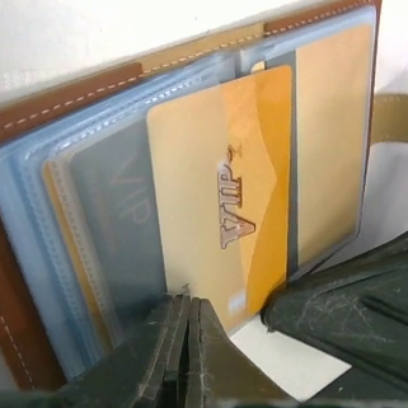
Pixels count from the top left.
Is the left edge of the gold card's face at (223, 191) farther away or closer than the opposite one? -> closer
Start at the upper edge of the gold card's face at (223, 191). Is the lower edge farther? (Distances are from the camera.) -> yes
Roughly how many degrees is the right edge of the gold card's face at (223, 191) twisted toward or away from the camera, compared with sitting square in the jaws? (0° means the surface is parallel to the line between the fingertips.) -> 42° away
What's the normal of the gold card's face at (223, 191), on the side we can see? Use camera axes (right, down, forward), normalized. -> [0.65, 0.33, -0.68]
